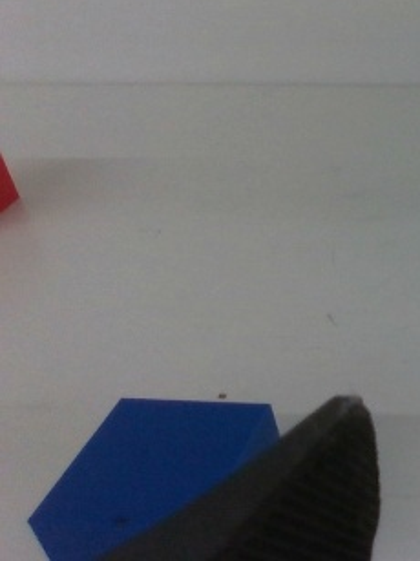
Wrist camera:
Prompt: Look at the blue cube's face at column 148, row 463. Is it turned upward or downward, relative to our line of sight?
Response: upward

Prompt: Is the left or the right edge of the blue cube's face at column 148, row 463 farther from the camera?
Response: the left edge

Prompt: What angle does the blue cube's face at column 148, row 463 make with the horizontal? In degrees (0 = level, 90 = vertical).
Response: 1 degree

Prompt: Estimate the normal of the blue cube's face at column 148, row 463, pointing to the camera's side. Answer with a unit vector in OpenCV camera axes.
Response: [-0.25, -0.81, -0.53]

